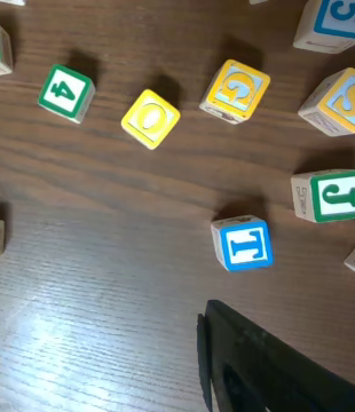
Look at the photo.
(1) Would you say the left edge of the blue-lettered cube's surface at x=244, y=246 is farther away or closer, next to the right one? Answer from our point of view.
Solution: Closer.
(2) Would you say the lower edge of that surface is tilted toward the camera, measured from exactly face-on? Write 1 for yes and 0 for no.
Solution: 0
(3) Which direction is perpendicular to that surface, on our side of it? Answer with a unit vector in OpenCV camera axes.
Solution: [0.10, 0.10, -0.99]
